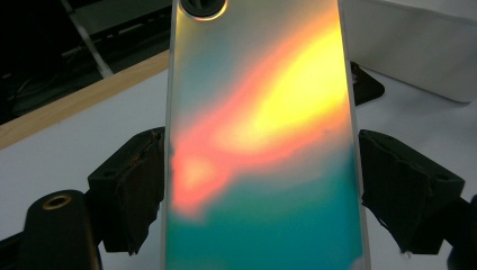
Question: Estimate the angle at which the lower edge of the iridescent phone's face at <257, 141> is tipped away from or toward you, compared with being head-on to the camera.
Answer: Toward me by 4 degrees

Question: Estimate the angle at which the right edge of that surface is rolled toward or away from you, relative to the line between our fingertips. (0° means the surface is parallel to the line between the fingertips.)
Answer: 0 degrees

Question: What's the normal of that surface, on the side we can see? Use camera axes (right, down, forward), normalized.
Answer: x=0.01, y=-0.10, z=-1.00

